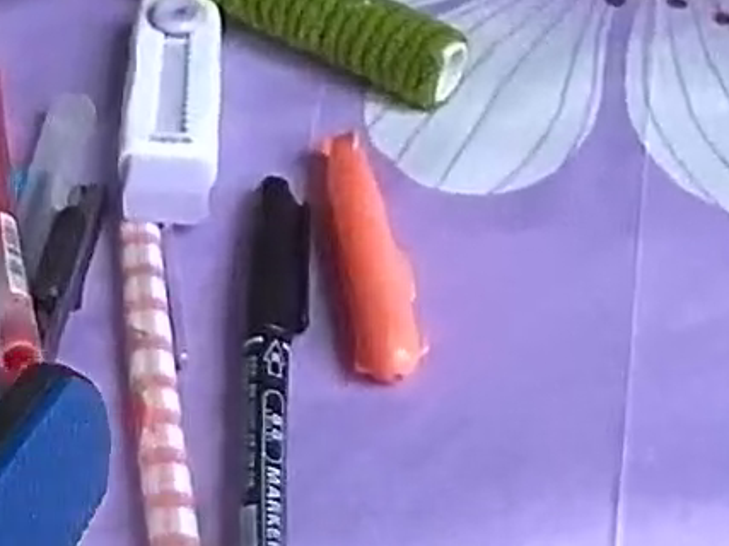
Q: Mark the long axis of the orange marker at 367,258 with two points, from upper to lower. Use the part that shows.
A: 340,134 and 397,382
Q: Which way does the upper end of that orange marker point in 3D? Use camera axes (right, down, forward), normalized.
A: (-0.18, -0.80, 0.57)
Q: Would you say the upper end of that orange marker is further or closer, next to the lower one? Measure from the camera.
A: further
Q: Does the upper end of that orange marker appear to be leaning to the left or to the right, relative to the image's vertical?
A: left
